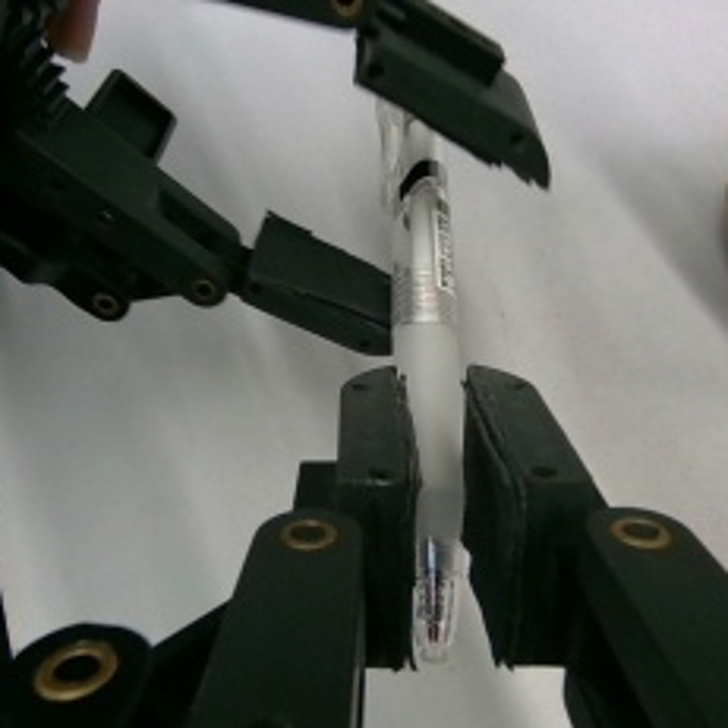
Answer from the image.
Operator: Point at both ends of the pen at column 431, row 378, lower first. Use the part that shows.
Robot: column 449, row 660 and column 411, row 99
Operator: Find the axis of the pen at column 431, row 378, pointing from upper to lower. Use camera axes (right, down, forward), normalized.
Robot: (0.02, 0.88, -0.47)
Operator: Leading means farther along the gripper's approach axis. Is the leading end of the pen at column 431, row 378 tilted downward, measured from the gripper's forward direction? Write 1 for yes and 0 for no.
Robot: 0
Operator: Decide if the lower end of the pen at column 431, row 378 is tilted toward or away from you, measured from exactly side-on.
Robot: Toward
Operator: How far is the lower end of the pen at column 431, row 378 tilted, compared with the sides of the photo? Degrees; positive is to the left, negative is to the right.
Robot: -4
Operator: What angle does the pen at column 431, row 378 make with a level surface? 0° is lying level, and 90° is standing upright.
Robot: 4°
